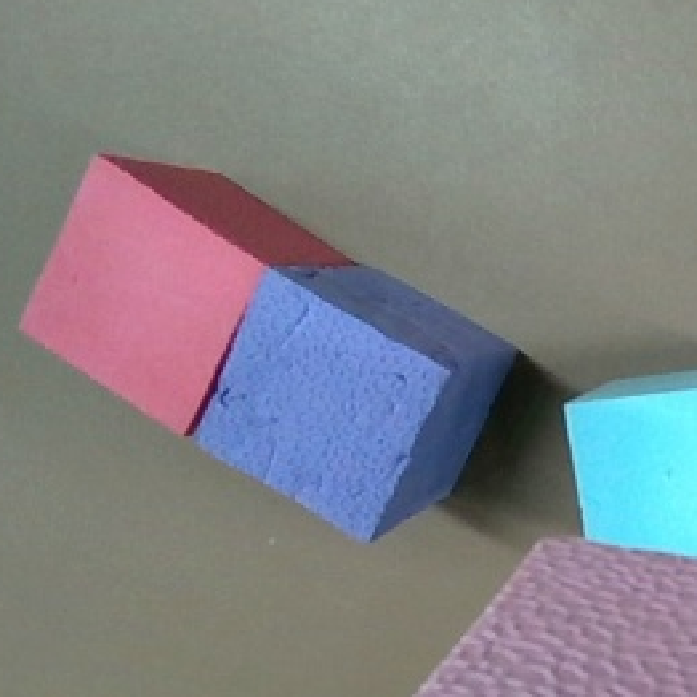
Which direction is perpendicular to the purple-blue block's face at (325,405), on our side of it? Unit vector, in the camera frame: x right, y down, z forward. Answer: (-0.47, 0.07, -0.88)
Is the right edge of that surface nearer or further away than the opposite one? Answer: nearer
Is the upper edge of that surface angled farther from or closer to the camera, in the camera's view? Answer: closer
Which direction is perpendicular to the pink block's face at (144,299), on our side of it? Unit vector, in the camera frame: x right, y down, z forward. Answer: (-0.44, 0.08, -0.89)
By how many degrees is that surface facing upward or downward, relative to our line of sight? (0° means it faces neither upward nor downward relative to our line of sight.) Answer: down by 3 degrees
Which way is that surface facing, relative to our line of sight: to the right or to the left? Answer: left
